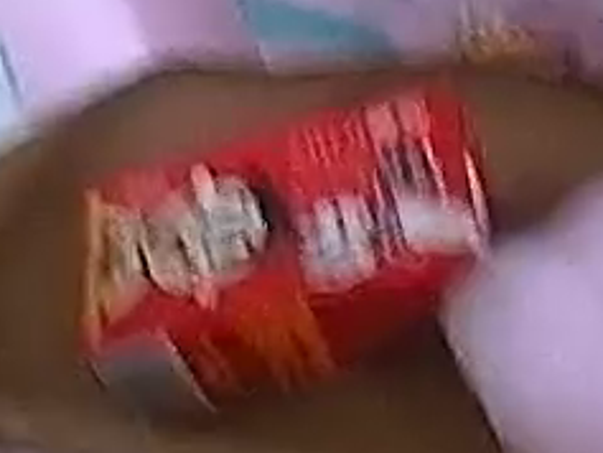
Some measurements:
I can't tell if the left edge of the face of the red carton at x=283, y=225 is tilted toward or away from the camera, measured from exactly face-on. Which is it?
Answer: away
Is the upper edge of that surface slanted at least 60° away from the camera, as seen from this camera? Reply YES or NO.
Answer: NO
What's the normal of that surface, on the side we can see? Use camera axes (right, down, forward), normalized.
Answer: x=-0.31, y=-0.56, z=-0.77
